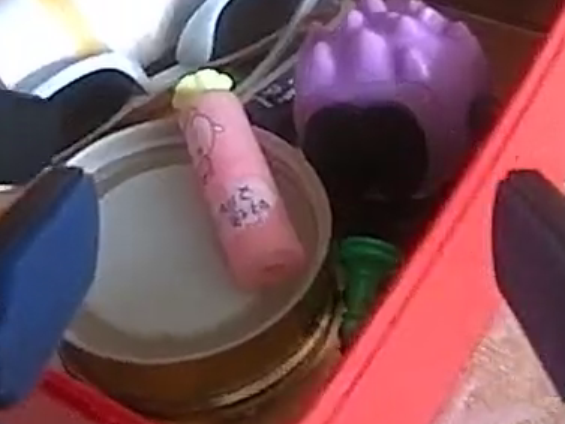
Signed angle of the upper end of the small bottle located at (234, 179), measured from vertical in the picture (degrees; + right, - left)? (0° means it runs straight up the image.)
-21

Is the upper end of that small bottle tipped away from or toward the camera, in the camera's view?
Away.

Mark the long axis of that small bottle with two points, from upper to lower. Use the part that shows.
(195, 73) and (275, 284)

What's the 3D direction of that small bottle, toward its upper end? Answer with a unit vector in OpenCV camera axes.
[-0.31, -0.77, 0.55]

